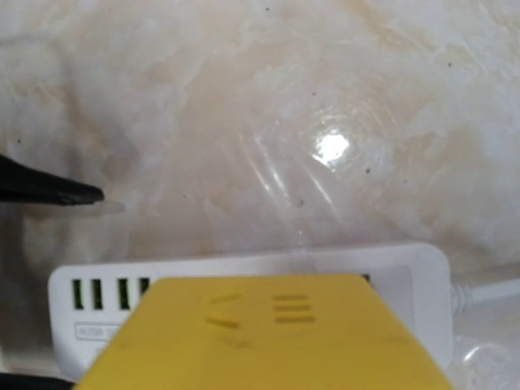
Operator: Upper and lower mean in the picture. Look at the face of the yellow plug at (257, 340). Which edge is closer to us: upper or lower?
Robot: Lower.
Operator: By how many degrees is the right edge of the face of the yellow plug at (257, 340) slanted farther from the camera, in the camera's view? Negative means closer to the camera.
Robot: 0
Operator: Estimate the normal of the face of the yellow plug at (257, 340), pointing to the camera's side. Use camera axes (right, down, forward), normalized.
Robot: x=0.00, y=-0.99, z=-0.11
